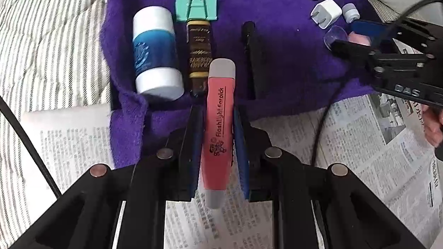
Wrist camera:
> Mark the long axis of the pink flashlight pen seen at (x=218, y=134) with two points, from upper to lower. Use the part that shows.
(x=223, y=58) and (x=213, y=208)
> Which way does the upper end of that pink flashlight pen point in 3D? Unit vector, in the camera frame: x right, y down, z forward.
(0.06, -0.99, 0.10)
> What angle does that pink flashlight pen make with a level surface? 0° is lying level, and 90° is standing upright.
8 deg
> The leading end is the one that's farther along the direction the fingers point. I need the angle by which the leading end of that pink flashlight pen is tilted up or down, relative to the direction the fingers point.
51 deg up
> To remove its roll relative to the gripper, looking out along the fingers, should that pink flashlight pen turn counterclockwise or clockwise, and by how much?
turn it 5 deg counterclockwise
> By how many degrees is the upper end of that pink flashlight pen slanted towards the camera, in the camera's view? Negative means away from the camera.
-3
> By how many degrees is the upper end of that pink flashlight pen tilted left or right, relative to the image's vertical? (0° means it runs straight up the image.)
4 deg right
